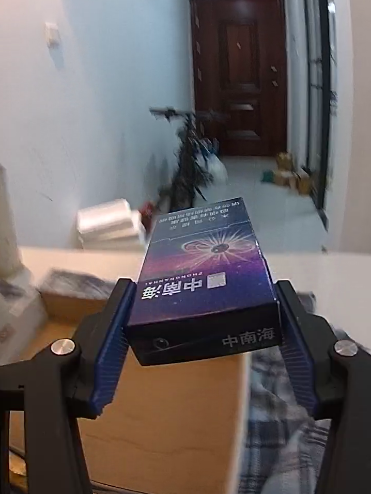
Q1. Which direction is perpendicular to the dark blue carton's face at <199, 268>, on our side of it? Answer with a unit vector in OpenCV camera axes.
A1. [-0.22, -0.84, -0.49]

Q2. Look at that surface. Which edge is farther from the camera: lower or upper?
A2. upper

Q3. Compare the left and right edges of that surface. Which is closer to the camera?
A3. right

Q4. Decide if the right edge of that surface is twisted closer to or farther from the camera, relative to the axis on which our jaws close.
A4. closer

